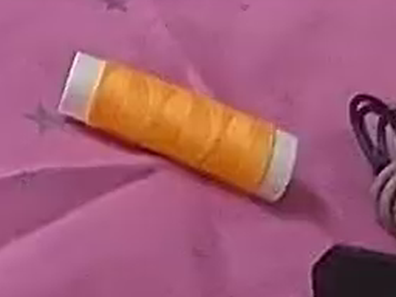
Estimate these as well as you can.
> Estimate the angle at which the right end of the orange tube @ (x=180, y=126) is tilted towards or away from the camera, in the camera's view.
4 deg away
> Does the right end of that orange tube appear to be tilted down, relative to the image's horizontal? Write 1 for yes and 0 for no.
1
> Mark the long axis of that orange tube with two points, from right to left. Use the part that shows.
(x=292, y=176) and (x=65, y=81)
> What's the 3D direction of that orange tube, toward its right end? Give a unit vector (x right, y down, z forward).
x=0.93, y=0.37, z=0.09
